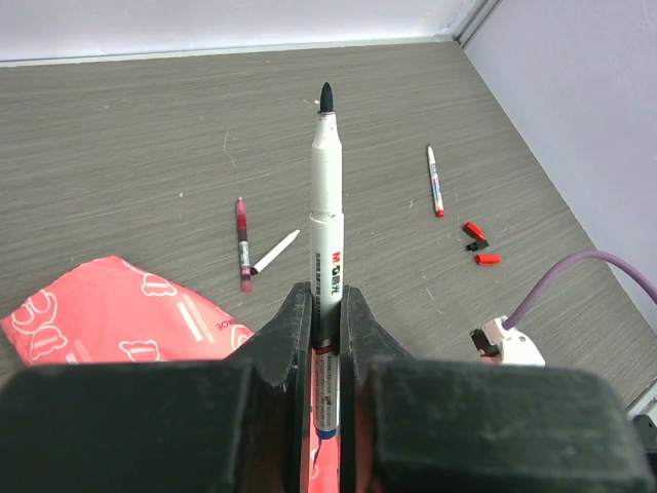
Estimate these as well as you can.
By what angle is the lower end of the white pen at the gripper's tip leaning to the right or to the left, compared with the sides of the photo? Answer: 0°
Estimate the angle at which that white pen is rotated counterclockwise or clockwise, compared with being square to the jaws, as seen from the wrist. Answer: 1° CCW
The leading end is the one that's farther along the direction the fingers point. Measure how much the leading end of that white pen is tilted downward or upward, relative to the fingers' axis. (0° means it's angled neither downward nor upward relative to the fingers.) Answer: 67° up
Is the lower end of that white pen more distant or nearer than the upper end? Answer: More distant
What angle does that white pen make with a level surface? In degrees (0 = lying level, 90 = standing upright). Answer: 49°
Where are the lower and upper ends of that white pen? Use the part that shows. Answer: 326,442 and 326,83
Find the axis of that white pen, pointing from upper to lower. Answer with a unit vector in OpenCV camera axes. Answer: x=0.00, y=0.89, z=0.46
